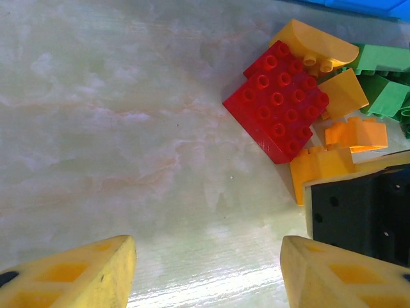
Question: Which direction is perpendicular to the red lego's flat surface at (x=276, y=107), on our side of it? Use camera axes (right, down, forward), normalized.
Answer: [0.27, -0.12, -0.96]

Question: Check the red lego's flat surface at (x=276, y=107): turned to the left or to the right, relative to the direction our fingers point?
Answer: to the right

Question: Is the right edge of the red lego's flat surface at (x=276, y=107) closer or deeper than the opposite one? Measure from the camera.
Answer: deeper

